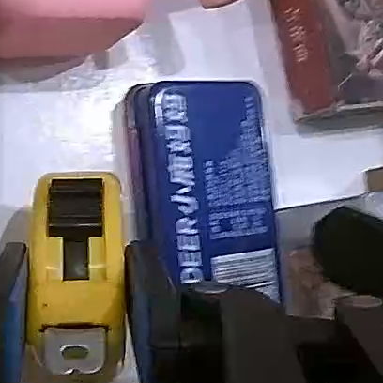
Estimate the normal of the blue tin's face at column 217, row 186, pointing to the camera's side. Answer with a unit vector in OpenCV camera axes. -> [0.46, -0.08, -0.88]
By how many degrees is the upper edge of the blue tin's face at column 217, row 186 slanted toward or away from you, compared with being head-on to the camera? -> away by 6 degrees
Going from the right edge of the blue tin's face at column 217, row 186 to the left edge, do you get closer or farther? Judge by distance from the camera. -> closer
